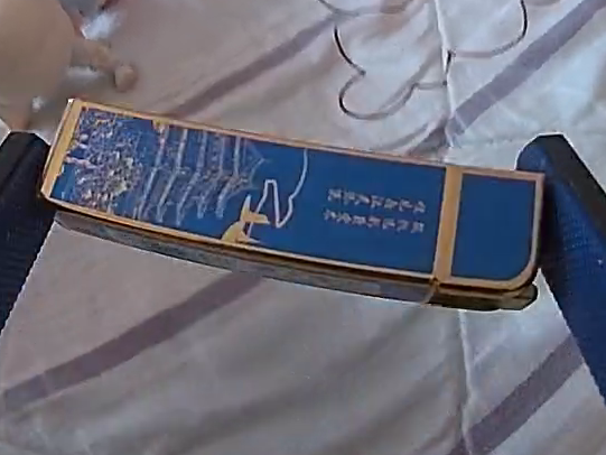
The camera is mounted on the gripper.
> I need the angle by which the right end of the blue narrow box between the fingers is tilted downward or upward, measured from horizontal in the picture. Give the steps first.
Ends: right (543, 249); left (47, 155)
Result: down by 11°
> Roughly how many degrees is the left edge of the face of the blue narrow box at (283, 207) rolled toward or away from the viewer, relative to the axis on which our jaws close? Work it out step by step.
Normal (right, down, forward): [-0.04, -0.31, -0.95]
Line between the fingertips: [1.00, 0.00, 0.03]
Result: away by 4°
